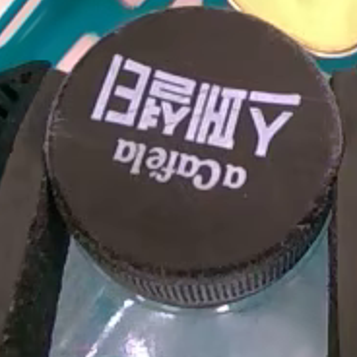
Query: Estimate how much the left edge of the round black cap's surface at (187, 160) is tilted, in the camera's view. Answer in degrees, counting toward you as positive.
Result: -5
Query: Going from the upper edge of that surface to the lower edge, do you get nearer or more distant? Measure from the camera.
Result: Nearer
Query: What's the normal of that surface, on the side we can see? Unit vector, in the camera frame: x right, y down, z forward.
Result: (-0.09, -0.30, -0.95)
